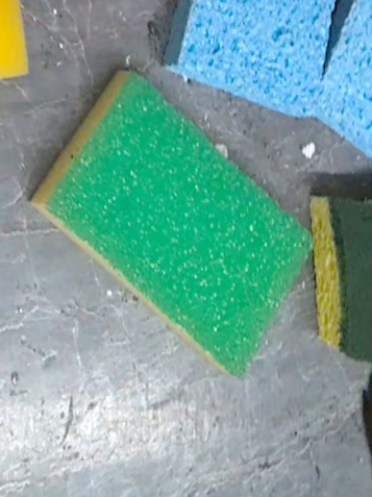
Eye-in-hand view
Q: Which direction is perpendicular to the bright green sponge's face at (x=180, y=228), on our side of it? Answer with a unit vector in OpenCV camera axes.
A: [0.48, 0.16, -0.86]
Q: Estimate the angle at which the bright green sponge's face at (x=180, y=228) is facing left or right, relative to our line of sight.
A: Right by 29°.
